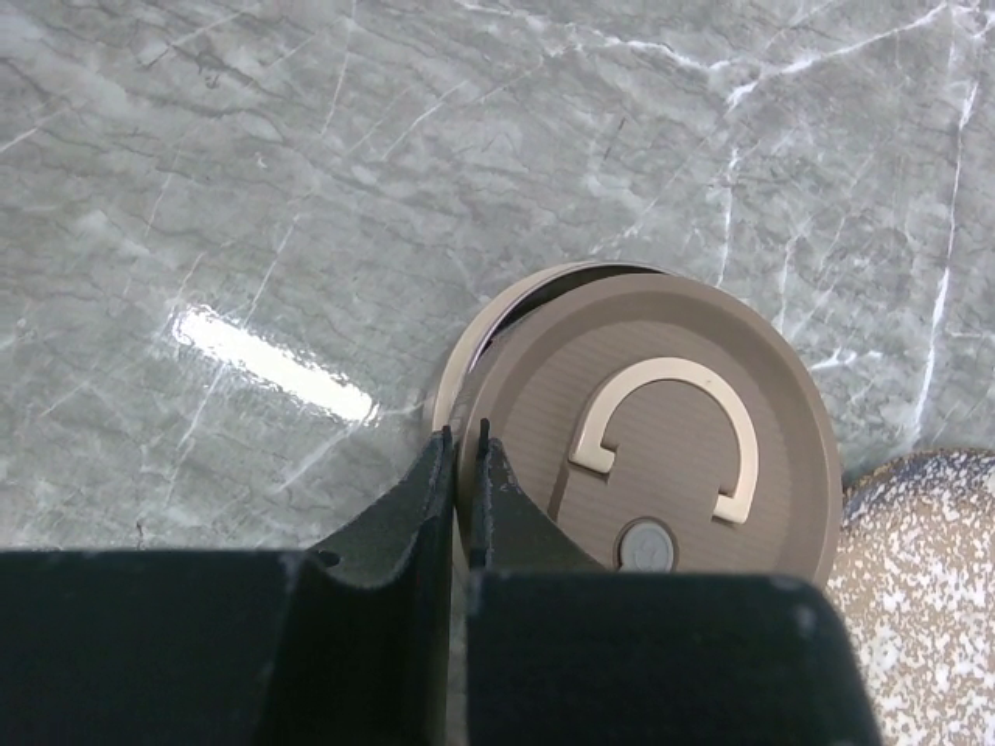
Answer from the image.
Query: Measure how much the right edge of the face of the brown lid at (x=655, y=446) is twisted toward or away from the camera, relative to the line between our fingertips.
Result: 17° away
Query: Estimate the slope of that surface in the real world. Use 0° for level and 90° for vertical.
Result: 2°
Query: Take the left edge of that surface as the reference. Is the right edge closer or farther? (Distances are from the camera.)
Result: farther
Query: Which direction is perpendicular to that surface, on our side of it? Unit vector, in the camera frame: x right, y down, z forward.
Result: (0.28, -0.16, -0.95)
